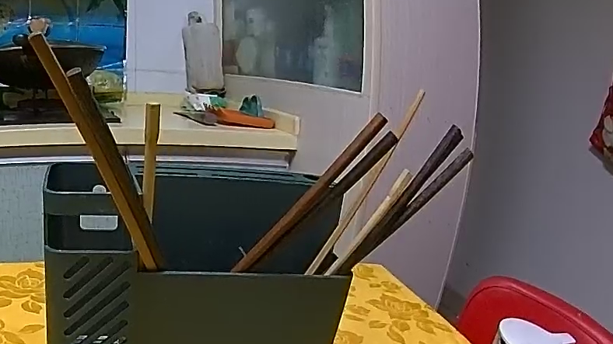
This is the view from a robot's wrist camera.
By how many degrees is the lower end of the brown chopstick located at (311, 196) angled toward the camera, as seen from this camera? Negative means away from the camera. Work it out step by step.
Ends: lower (236, 274); upper (382, 115)
Axis, upper to lower (right, down, forward): [-0.68, 0.73, 0.08]
Result: -6
